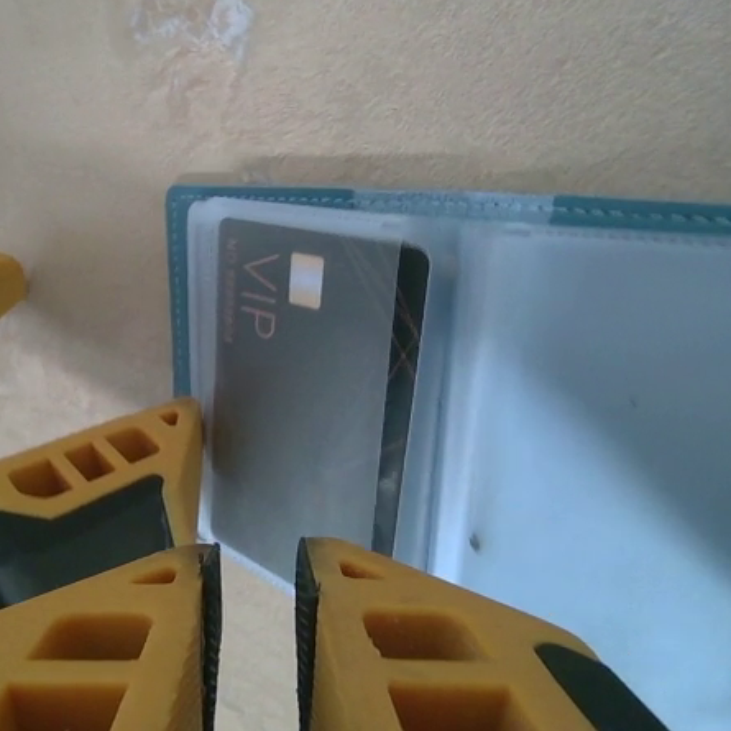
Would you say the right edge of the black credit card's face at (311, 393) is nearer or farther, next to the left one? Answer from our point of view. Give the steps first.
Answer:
Normal (right, down, forward): (-0.51, 0.24, -0.83)
Result: Nearer
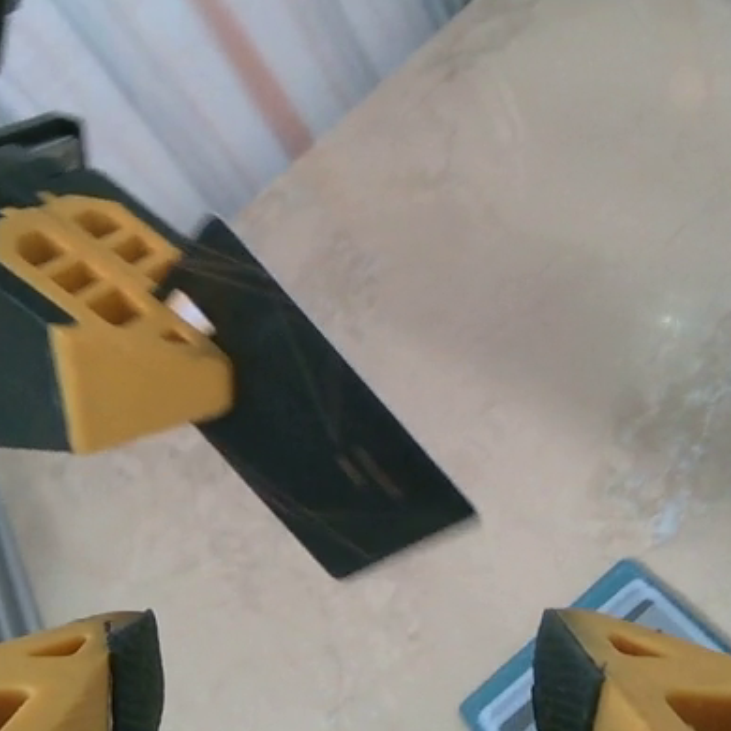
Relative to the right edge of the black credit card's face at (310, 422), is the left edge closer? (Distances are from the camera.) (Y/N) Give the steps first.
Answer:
Normal (right, down, forward): (-0.42, 0.45, -0.79)
Result: N
